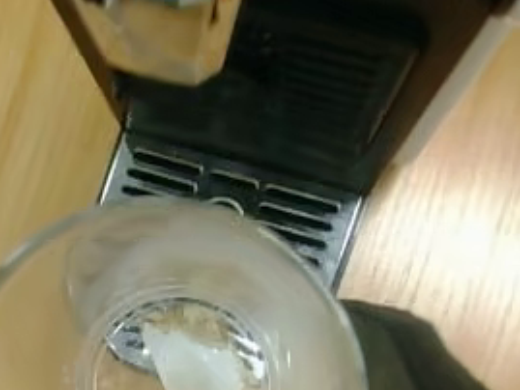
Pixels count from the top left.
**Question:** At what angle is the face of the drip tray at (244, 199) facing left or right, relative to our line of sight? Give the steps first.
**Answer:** Normal (right, down, forward): [0.02, -0.24, -0.97]
Result: 0 degrees

